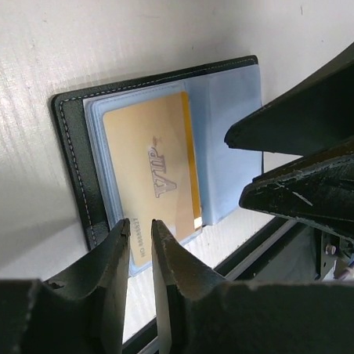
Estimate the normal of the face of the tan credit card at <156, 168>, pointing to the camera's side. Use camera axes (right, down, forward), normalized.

(0.71, 0.15, -0.69)

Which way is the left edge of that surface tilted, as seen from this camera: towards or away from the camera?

towards the camera

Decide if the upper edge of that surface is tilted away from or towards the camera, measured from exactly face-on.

towards the camera

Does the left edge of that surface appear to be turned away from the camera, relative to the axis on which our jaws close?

nope

